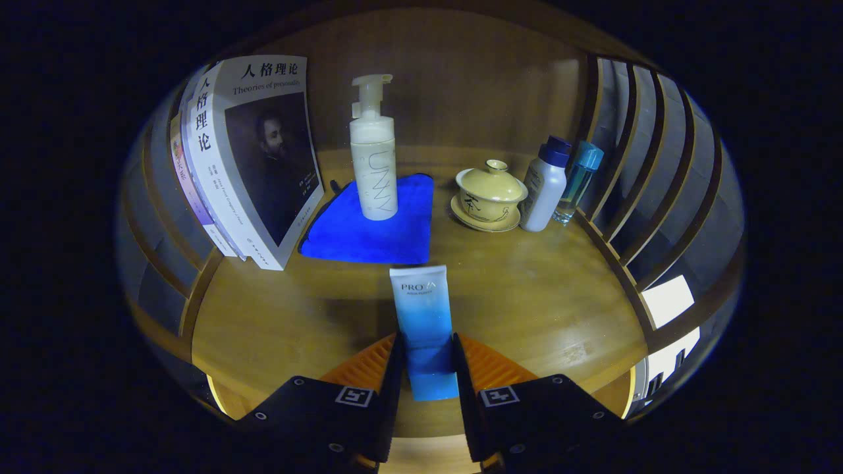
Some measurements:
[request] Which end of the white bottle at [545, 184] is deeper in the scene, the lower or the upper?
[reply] Lower.
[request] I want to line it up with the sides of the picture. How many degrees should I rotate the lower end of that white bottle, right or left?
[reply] Turn it right by 18 degrees.
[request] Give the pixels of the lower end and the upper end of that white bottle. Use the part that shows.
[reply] [528, 231] and [558, 137]
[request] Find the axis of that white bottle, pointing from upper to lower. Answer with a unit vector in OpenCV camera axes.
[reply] [-0.05, 0.81, 0.58]
